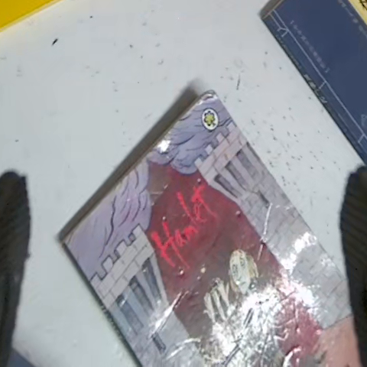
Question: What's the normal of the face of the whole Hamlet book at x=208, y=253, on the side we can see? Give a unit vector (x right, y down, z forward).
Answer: [0.42, -0.04, -0.91]

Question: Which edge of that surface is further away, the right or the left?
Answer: the right edge

